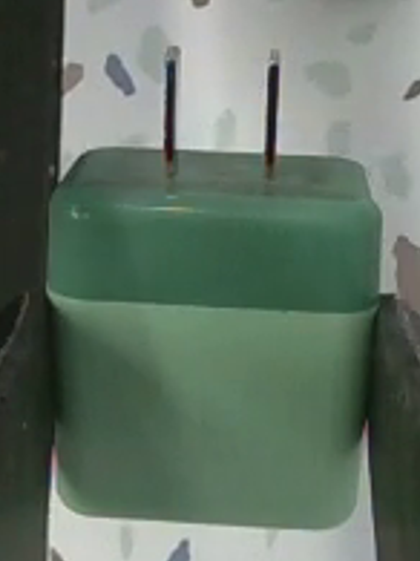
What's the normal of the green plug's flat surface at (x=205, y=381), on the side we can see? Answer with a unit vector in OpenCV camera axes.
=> [-0.06, 0.40, -0.91]
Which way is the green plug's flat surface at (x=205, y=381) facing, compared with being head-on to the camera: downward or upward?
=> Downward.
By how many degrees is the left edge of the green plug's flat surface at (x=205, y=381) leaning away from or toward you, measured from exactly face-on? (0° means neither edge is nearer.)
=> Away from me by 4 deg.
